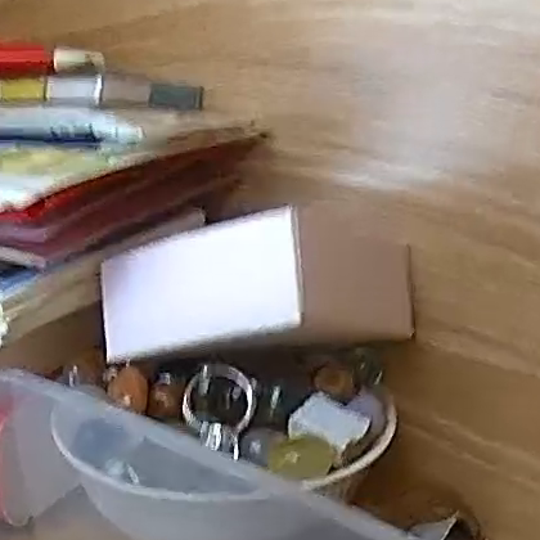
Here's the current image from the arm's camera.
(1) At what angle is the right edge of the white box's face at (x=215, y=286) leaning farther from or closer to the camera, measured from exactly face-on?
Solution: Closer to the camera by 38 degrees.
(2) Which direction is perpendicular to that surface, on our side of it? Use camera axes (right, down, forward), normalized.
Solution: x=-0.56, y=-0.04, z=-0.83
